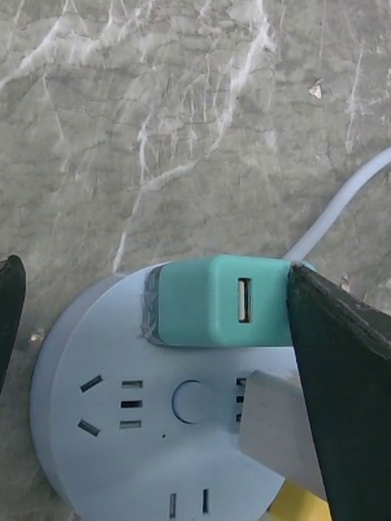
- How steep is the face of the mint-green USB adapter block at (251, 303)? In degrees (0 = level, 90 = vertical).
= 3 degrees.
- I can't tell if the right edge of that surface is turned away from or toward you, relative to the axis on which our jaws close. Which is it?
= Away from me.
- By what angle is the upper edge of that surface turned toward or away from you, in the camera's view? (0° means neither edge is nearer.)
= 0 degrees.
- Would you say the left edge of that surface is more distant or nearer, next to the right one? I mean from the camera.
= Nearer.
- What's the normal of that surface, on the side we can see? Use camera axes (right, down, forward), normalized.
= (0.47, -0.07, -0.88)
